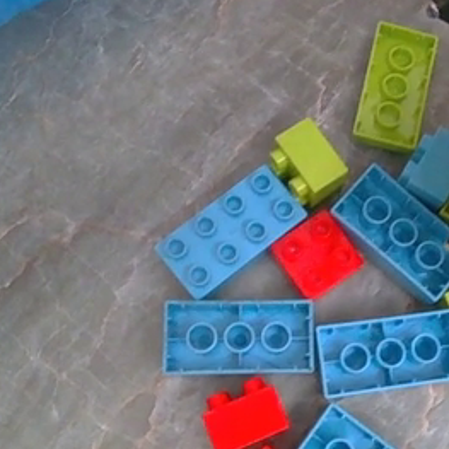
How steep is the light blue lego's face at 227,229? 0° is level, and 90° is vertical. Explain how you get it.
Normal (right, down, forward): x=-0.07, y=-0.27, z=-0.96
Up: x=-0.06, y=-0.26, z=-0.96
Result: 1°
